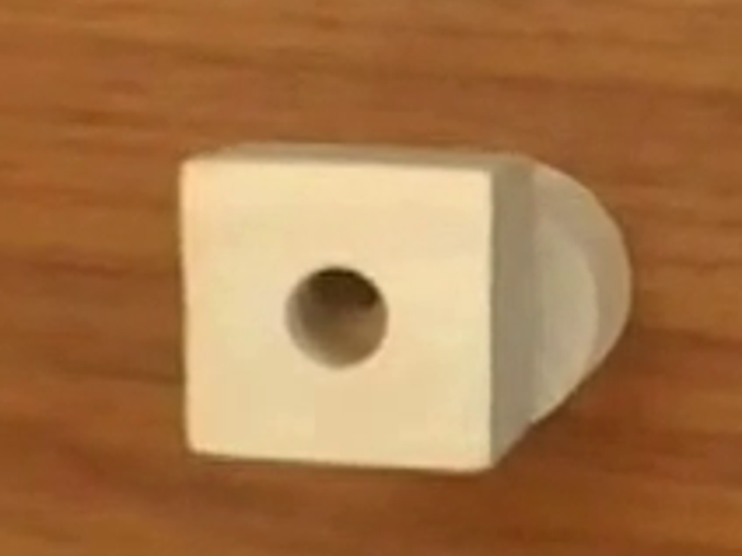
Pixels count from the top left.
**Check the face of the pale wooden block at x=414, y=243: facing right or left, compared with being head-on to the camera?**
Left

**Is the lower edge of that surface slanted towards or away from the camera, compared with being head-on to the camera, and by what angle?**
5 degrees away

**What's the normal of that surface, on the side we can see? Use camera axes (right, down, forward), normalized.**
x=-0.24, y=0.10, z=-0.97

